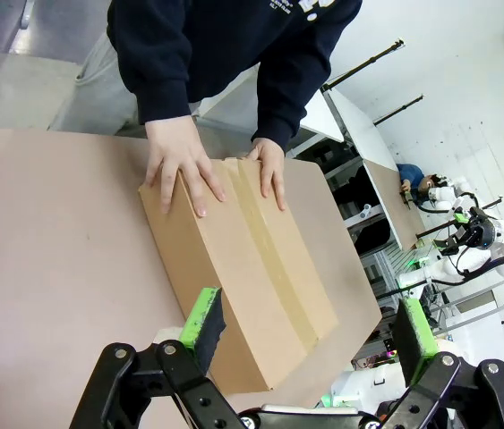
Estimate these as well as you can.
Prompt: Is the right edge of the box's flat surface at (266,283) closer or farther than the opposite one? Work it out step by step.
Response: Normal (right, down, forward): x=0.71, y=-0.40, z=-0.58
Result: farther

